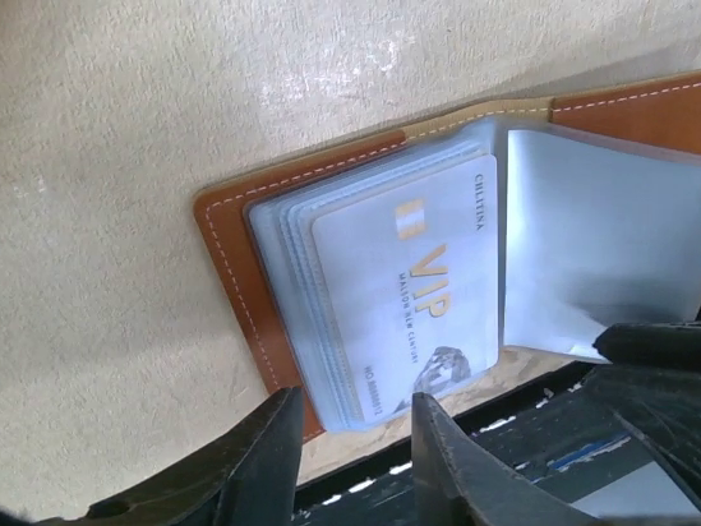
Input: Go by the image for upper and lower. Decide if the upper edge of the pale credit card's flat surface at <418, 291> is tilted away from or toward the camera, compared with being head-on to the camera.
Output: Toward
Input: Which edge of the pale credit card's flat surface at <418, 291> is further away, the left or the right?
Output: Right
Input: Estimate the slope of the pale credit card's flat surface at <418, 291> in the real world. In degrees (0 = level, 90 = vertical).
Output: 0 degrees
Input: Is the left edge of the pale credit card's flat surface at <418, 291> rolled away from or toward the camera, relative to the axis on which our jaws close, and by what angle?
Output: 23 degrees toward
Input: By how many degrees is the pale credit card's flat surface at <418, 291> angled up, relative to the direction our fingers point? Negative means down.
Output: 10
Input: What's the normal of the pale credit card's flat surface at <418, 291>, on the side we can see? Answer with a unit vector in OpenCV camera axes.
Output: (0.35, 0.51, -0.79)
